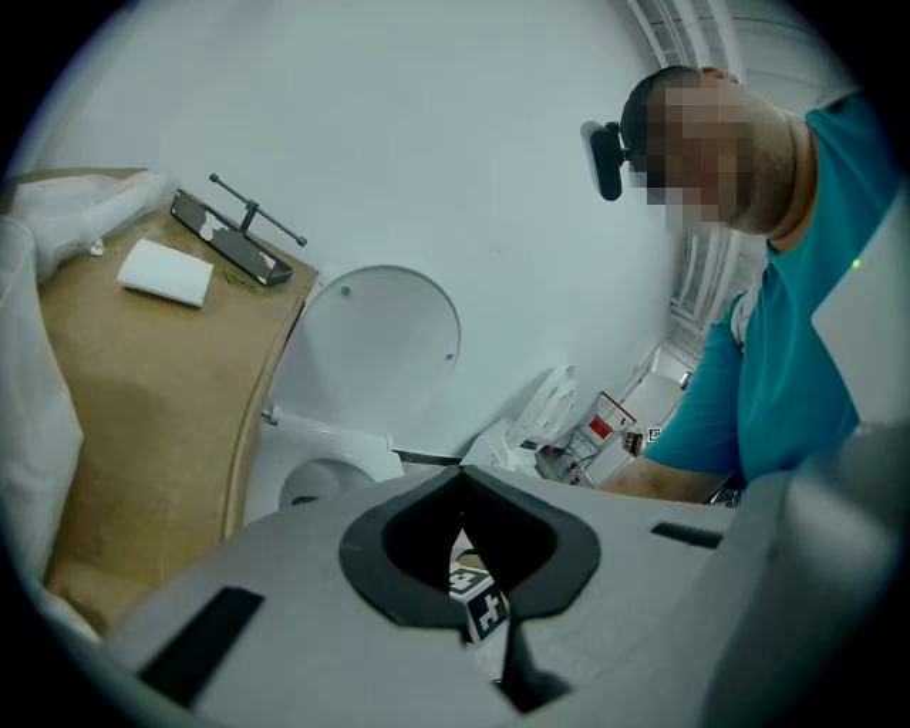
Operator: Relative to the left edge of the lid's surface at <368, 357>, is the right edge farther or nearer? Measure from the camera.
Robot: farther
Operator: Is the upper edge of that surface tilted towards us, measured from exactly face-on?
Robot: yep
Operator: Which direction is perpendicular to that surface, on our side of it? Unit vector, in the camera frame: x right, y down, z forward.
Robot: (0.47, 0.49, -0.73)
